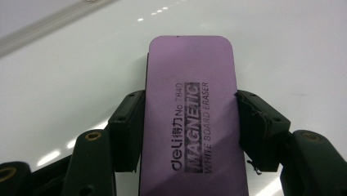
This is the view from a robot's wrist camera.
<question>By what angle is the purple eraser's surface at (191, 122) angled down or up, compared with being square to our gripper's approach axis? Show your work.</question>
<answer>Normal (right, down, forward): x=-0.01, y=-0.33, z=-0.94
Fingers: x=0.00, y=-0.30, z=0.95
Result: 37° up</answer>
